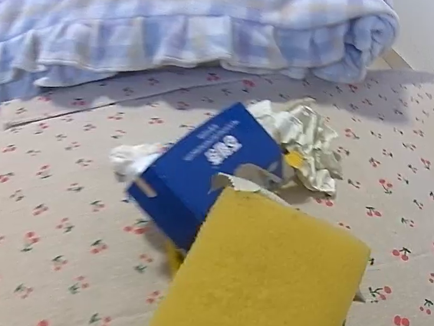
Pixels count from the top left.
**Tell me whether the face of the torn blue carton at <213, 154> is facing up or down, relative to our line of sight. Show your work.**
Normal (right, down, forward): x=0.49, y=-0.44, z=-0.75
Result: Up

